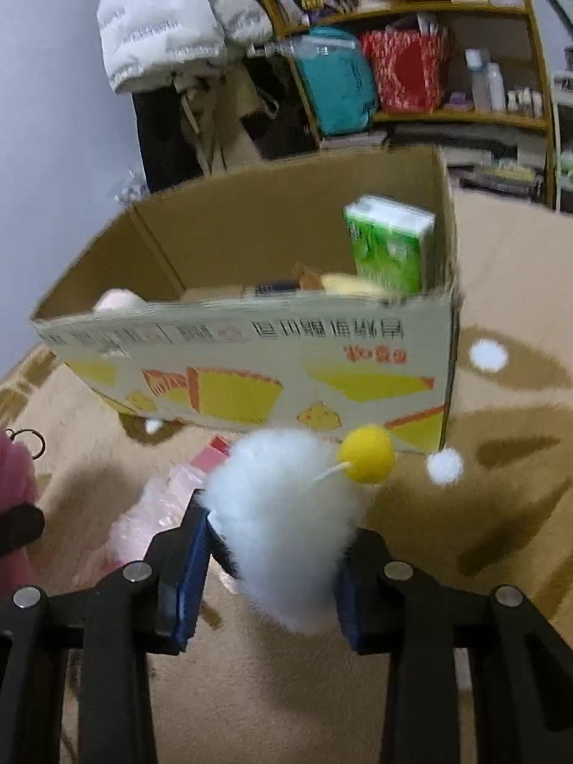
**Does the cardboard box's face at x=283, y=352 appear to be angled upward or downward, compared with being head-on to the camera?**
down

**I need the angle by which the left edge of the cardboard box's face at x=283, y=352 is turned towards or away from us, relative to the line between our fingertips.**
away by 16°

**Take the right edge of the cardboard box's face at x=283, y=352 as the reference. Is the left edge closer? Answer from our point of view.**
nope

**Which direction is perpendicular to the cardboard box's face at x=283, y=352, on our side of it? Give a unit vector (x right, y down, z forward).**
[-0.26, 0.82, -0.51]

